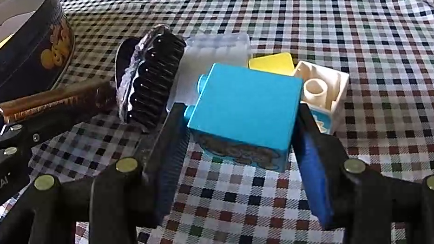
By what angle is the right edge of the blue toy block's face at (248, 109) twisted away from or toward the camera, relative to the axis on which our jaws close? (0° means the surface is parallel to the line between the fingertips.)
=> Toward by 5°
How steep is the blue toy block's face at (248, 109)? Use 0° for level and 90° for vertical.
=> 14°
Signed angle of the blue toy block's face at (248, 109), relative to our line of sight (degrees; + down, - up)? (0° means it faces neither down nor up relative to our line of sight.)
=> -26
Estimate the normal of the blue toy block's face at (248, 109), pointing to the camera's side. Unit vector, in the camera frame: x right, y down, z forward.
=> [-0.15, -0.39, -0.91]
